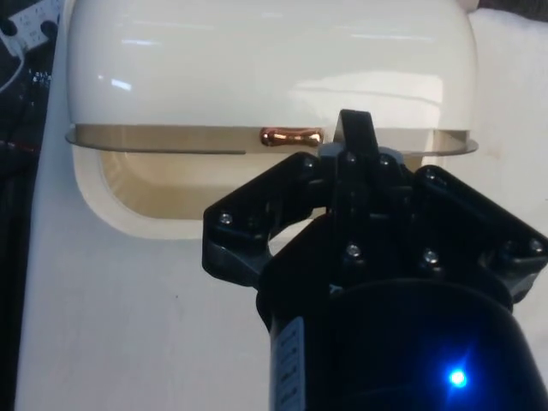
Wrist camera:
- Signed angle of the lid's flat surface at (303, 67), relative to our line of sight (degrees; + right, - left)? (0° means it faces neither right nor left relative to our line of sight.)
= 12
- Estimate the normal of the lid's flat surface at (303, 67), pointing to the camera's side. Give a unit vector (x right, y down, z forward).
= [0.15, -0.03, -0.99]
